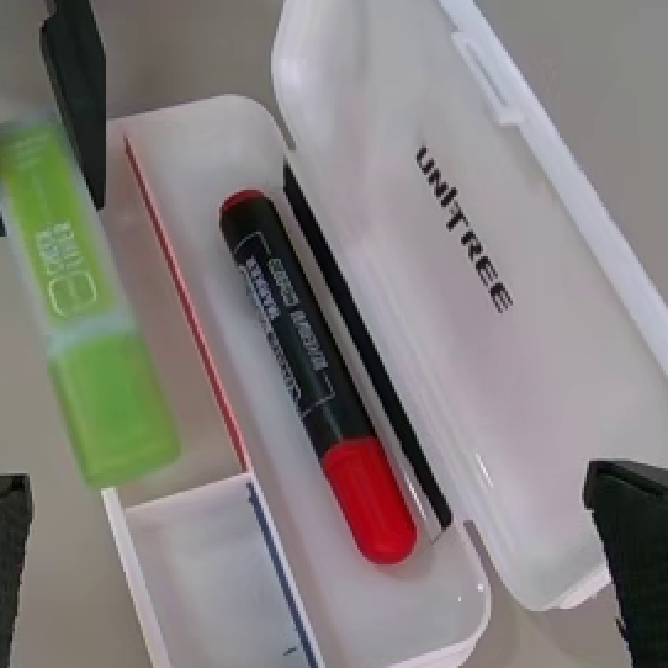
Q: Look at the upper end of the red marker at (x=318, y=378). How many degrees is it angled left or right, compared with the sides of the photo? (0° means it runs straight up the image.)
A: Left by 23 degrees.
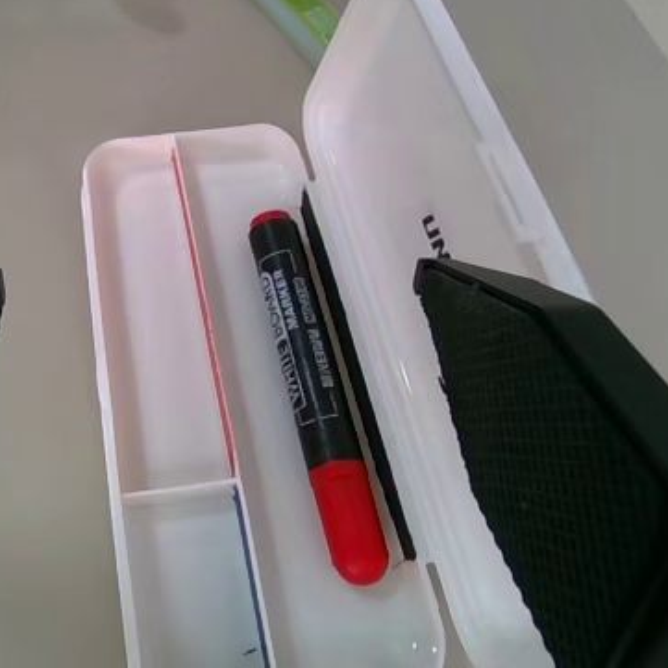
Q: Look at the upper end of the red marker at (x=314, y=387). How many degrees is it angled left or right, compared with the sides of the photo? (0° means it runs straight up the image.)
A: Left by 15 degrees.
